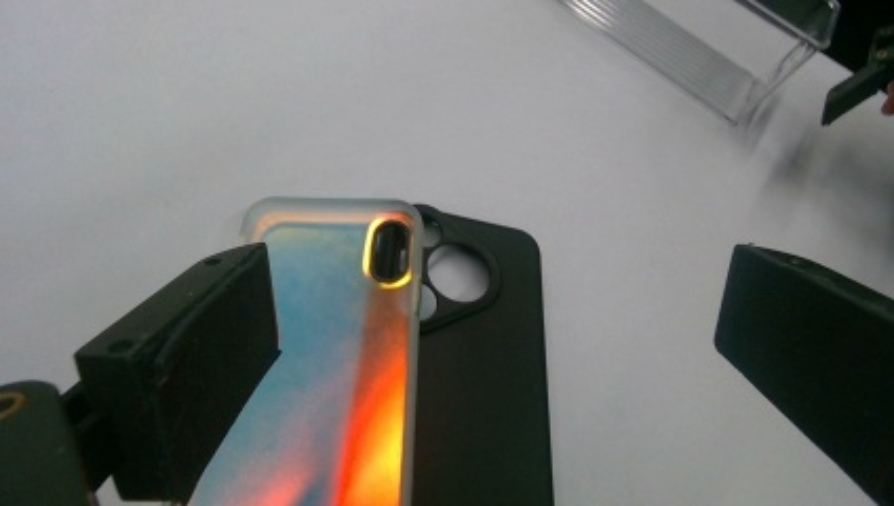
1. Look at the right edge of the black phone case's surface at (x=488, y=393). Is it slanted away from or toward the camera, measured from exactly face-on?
away
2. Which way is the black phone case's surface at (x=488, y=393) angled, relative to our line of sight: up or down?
up
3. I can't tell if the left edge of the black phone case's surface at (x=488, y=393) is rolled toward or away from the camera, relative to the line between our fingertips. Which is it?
toward
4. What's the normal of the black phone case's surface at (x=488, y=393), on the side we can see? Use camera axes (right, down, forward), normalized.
x=0.27, y=-0.50, z=-0.82
